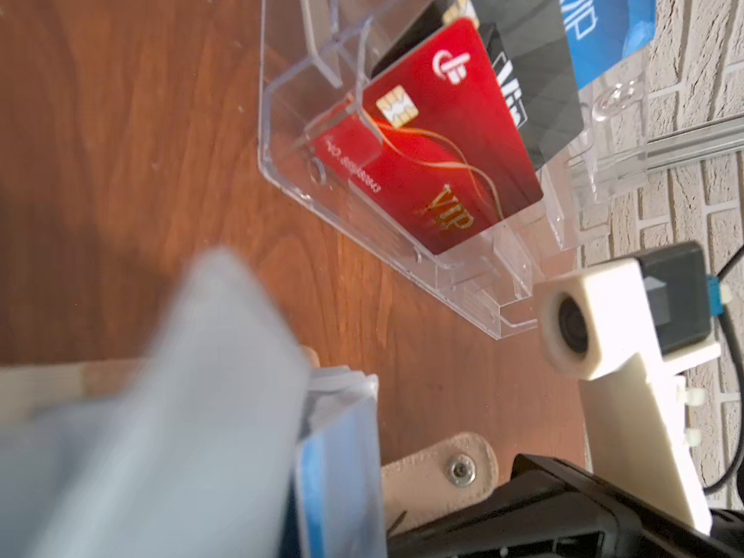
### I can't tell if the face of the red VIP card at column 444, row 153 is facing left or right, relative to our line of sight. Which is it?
Right

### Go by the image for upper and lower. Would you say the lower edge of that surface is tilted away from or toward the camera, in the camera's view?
Away

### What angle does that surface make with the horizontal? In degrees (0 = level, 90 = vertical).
76 degrees

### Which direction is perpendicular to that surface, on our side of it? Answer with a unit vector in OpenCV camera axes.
[0.13, 0.84, -0.53]

